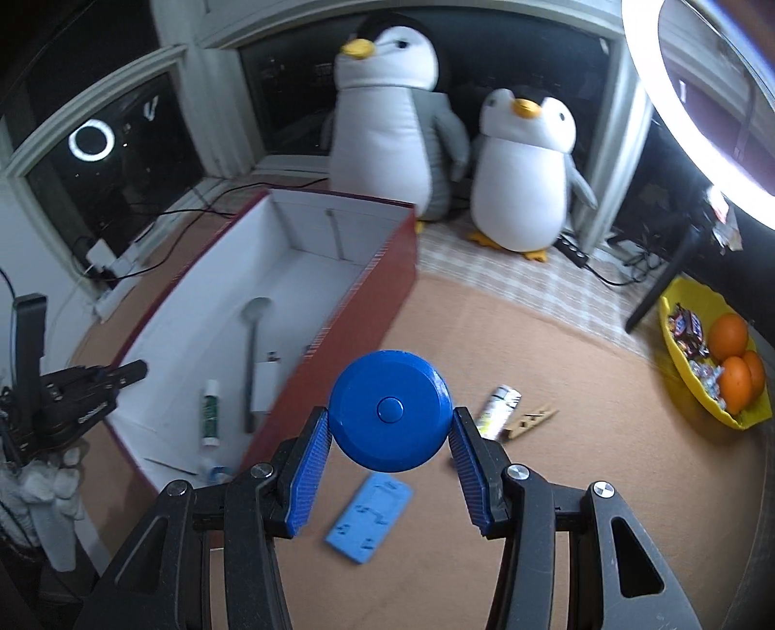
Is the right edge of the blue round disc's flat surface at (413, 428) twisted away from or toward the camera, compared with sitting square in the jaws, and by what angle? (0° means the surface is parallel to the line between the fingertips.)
Toward the camera by 3 deg.
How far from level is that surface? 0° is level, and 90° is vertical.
19 deg.
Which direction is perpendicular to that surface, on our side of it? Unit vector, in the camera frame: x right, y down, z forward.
[-0.05, -0.30, -0.95]
